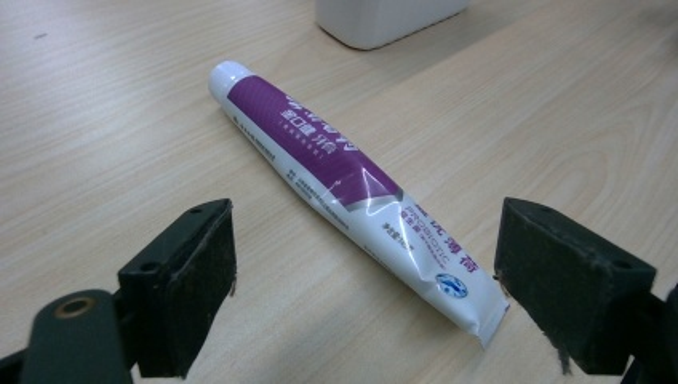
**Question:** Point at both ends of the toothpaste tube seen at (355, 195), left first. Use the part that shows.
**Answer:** (215, 67) and (501, 329)

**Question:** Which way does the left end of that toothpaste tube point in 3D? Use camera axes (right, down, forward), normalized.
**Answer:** [-0.66, -0.62, 0.42]

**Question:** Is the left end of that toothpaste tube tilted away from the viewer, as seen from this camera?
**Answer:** Yes.

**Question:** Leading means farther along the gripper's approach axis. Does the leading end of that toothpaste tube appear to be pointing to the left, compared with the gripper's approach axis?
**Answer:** Yes.

